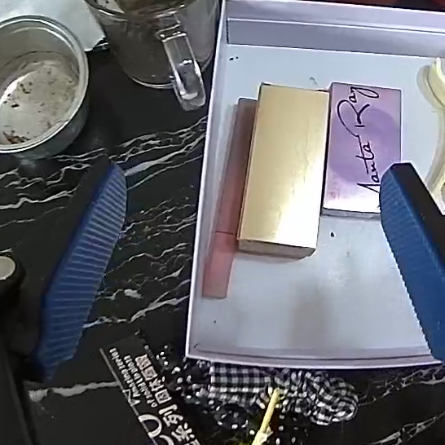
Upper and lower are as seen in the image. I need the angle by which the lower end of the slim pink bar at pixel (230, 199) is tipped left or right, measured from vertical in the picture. 10° left
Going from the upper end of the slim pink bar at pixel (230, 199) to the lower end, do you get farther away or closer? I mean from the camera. closer
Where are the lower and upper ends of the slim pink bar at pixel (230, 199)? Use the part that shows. (212, 298) and (247, 98)
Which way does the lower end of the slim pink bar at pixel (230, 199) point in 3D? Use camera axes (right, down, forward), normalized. [-0.17, 0.97, -0.20]
